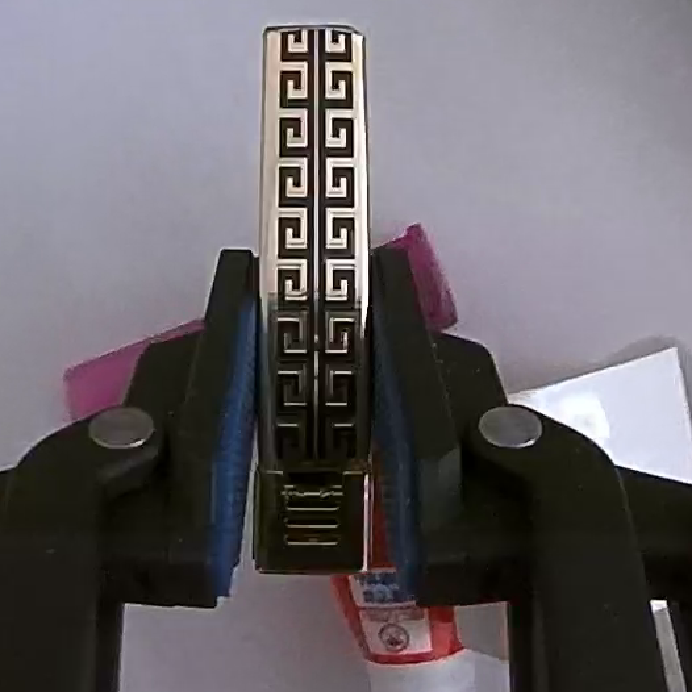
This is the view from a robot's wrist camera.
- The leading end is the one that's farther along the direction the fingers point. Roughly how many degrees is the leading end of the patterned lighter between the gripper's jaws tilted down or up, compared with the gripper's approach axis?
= 63 degrees up
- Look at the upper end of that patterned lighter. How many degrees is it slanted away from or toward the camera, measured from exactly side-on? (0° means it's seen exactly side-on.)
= 5 degrees toward the camera
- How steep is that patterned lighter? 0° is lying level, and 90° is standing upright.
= 9 degrees
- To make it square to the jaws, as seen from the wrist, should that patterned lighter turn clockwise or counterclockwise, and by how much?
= 0 degrees
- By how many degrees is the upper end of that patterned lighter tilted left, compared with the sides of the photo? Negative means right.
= 0
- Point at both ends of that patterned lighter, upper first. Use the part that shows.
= (315, 26) and (313, 573)
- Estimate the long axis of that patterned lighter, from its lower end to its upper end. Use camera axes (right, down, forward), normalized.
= [0.00, -0.99, -0.13]
